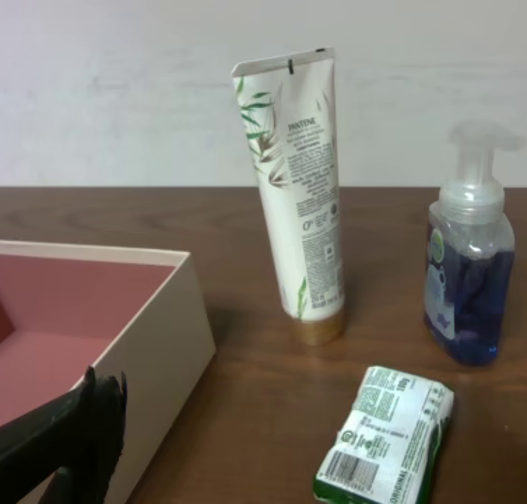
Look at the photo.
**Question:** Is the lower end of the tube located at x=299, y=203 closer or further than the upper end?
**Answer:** Further.

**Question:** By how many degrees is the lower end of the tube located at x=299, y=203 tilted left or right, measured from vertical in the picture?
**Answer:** Right by 6 deg.

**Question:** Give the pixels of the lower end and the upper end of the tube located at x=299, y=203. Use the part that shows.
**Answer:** x=316, y=344 and x=282, y=52

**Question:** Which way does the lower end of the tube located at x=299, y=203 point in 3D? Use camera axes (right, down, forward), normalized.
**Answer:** [0.14, 0.89, 0.44]

